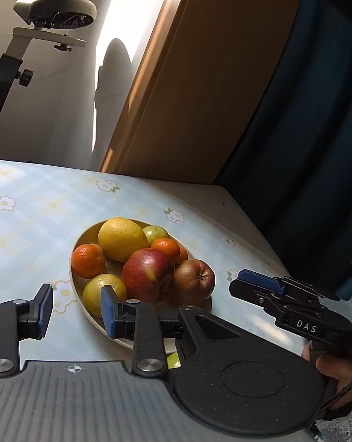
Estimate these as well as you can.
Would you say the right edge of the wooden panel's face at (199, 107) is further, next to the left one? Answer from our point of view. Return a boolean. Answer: true
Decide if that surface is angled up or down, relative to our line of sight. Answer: down
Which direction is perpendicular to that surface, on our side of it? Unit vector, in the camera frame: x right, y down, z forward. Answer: [0.45, 0.71, -0.54]
